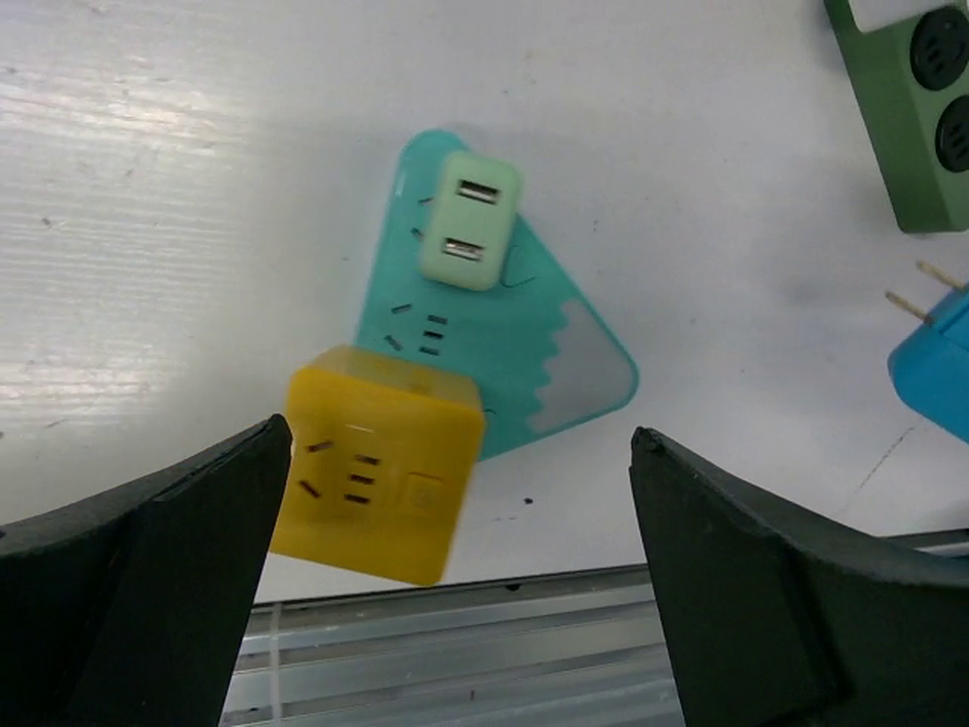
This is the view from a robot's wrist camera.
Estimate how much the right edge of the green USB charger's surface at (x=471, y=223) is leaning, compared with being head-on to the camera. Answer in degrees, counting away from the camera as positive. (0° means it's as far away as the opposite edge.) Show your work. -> Normal (right, down, forward): (0.11, 0.17, -0.98)
Result: 5
